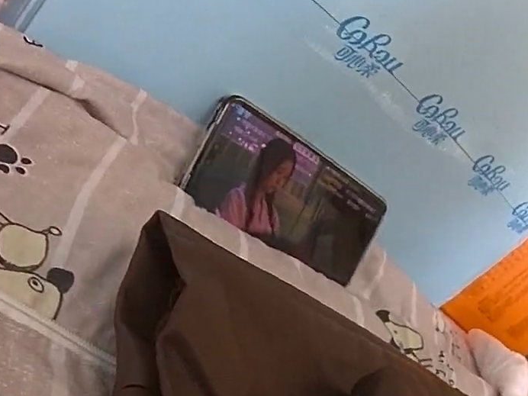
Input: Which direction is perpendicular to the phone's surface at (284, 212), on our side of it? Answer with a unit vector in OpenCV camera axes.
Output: [0.58, 0.17, -0.79]
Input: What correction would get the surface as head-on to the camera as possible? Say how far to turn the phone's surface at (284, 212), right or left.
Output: turn it 38 degrees left
